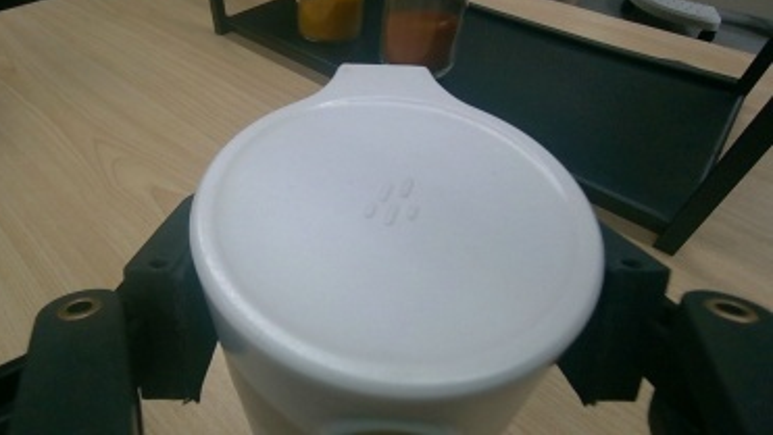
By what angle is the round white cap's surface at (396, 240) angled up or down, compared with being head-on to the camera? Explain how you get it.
Normal (right, down, forward): [0.09, -0.65, -0.76]
Result: Up by 38°.

